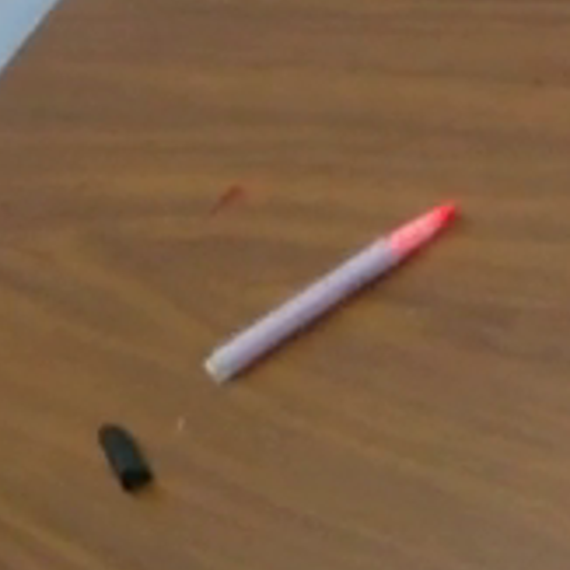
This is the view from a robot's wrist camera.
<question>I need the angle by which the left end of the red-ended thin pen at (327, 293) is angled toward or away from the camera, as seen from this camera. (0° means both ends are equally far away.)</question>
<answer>3° toward</answer>
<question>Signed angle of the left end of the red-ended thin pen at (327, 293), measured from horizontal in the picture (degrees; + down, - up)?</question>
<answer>34</answer>
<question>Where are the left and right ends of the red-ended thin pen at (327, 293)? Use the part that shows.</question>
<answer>(208, 373) and (455, 207)</answer>
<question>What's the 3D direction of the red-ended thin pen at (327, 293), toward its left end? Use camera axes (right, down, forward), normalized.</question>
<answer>[-0.80, 0.60, -0.04]</answer>
